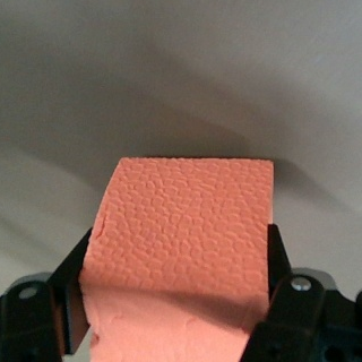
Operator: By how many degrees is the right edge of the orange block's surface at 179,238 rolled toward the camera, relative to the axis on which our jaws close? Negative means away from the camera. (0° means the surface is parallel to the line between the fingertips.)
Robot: 0
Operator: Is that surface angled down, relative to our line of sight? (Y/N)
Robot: N
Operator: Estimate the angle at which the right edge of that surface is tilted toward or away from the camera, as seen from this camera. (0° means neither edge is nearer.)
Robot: 4 degrees toward
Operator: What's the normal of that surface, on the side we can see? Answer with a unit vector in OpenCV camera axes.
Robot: (-0.06, -0.64, -0.77)
